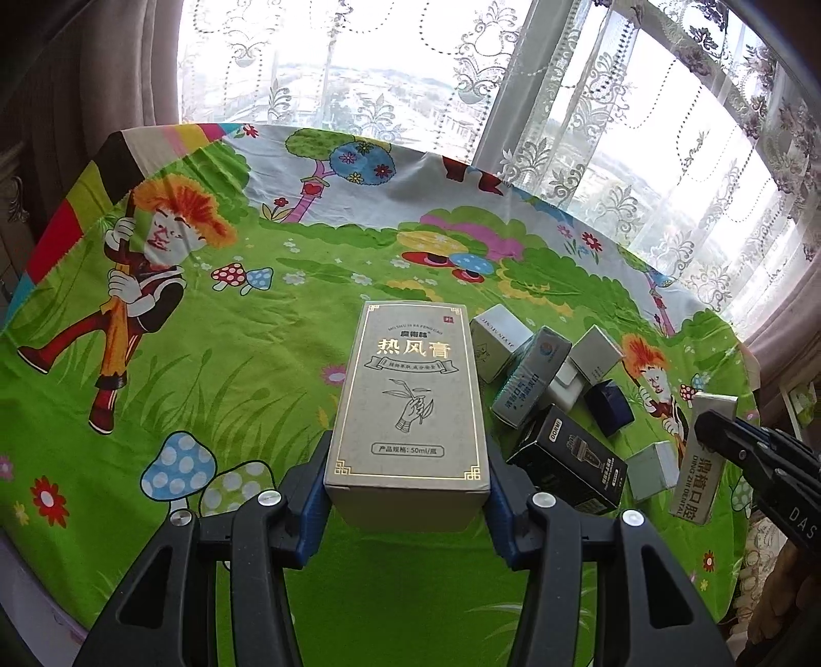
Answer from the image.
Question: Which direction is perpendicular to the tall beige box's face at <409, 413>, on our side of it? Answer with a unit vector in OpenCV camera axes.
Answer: x=0.04, y=-0.75, z=-0.66

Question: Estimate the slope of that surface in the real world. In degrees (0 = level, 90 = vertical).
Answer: 14 degrees

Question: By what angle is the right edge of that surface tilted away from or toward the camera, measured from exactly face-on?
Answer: 3 degrees away from the camera

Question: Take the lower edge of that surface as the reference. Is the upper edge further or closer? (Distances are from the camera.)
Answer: further

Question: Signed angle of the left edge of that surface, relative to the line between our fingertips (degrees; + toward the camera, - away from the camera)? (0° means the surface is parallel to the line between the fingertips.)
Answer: 1

